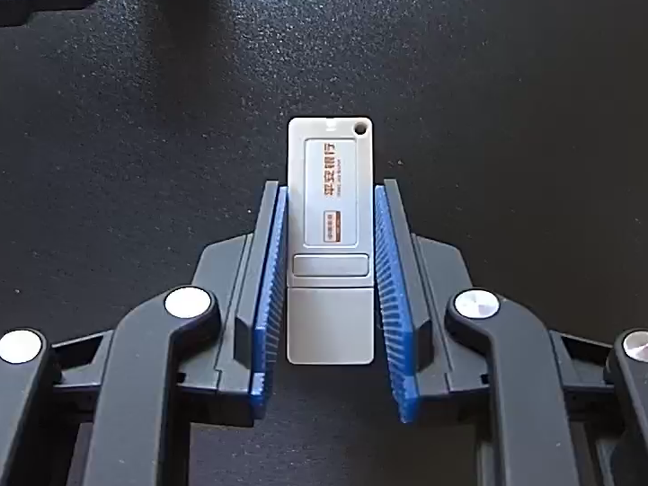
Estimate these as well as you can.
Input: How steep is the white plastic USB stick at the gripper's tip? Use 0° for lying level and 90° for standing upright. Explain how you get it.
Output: Ends: lower x=325, y=364; upper x=334, y=116
Axis, upper to lower (right, down, forward): (-0.04, 1.00, -0.04)
Up: (-0.10, -0.10, -0.99)
Result: 3 degrees
